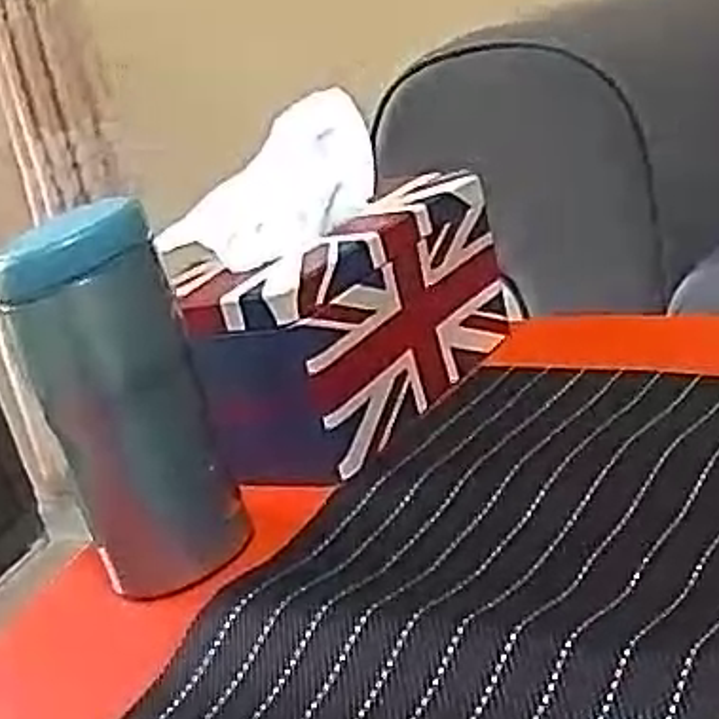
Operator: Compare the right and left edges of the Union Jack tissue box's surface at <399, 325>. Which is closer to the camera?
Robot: Left.
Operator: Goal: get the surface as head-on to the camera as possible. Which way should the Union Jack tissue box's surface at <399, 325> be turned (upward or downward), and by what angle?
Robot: Turn it 2° down.
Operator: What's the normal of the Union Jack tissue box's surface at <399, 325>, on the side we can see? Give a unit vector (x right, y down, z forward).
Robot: x=0.80, y=-0.01, z=-0.60
